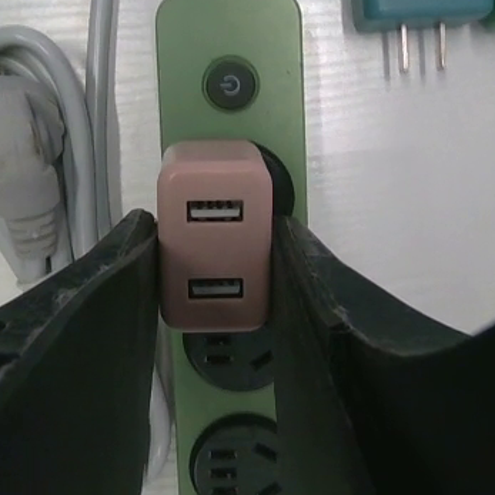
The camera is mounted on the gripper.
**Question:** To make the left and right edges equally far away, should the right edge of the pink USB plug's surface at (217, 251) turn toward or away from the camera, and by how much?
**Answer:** Turn it toward the camera by 2°.

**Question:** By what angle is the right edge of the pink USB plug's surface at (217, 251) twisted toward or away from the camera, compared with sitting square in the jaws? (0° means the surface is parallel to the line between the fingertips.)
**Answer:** Away from the camera by 2°.

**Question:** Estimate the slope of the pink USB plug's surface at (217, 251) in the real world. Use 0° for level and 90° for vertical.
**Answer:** 5°.

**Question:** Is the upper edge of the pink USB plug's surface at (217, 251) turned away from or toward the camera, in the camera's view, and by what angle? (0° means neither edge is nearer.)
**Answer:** Toward the camera by 16°.

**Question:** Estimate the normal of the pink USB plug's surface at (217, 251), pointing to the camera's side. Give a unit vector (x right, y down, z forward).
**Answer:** [0.08, 0.28, -0.96]

